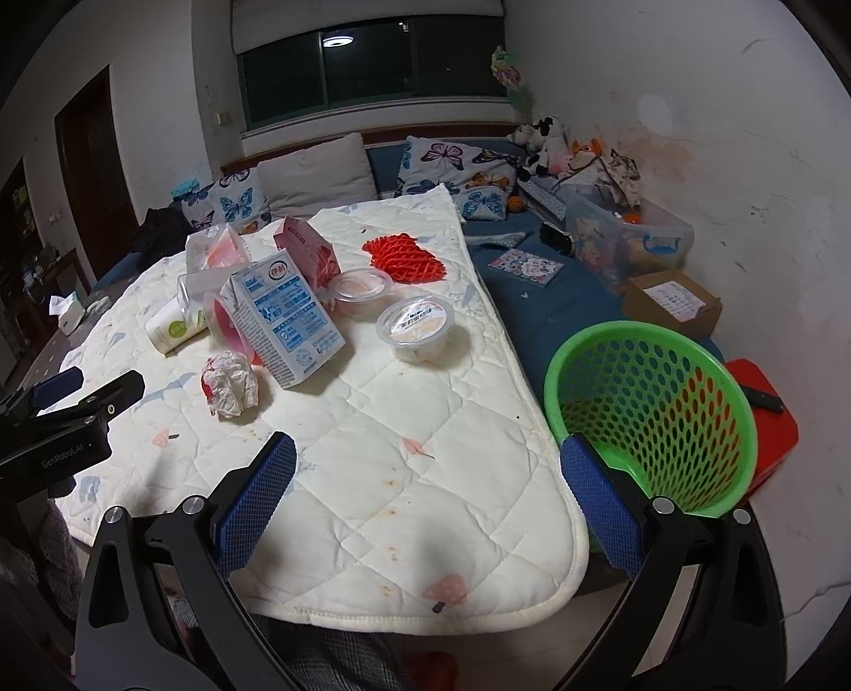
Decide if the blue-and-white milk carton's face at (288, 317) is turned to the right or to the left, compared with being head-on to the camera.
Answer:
to the right
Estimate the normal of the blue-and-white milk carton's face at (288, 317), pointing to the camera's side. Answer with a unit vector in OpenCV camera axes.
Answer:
[0.73, -0.24, -0.64]
